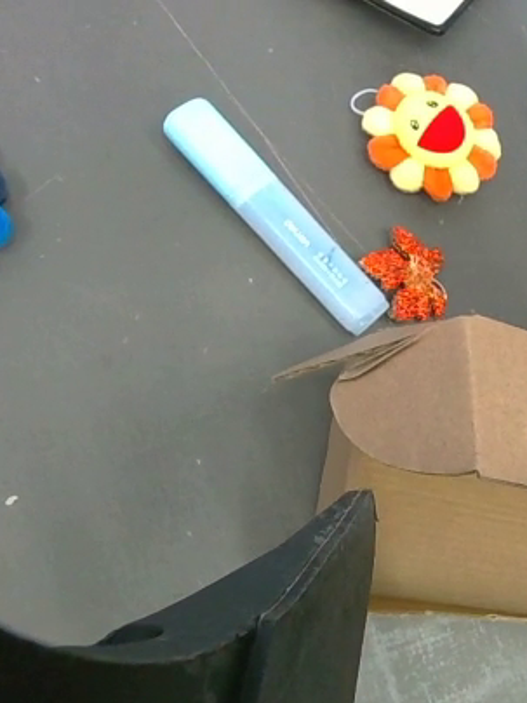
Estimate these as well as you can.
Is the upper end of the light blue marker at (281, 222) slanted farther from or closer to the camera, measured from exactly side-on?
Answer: Farther
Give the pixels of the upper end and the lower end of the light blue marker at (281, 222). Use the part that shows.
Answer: (176, 107) and (373, 322)
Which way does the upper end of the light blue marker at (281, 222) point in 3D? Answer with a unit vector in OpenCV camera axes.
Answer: x=-0.68, y=-0.73, z=0.09
